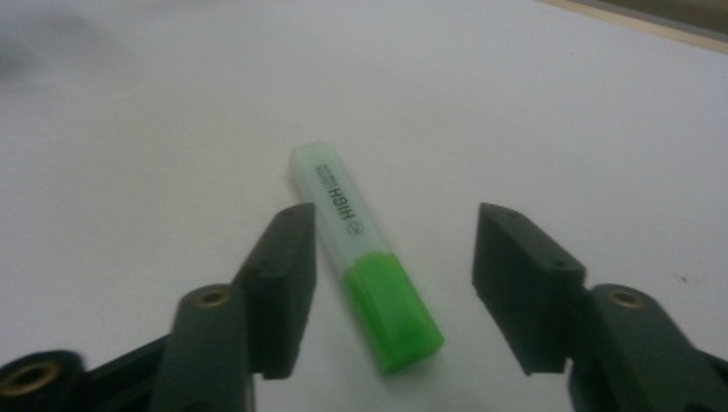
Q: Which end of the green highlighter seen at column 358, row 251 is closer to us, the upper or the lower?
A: Lower.
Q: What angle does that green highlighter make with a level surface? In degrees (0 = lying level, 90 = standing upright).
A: 3°.
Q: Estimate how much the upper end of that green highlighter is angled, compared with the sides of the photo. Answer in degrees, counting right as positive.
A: -25
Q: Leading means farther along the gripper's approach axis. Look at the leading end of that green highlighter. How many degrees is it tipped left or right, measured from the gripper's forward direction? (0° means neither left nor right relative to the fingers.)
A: Left by 24°.
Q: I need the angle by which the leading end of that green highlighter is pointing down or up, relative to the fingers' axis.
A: Up by 29°.
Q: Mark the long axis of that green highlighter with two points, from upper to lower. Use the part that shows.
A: column 306, row 143 and column 412, row 365
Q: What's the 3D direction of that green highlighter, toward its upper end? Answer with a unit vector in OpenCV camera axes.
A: x=-0.37, y=-0.68, z=0.64
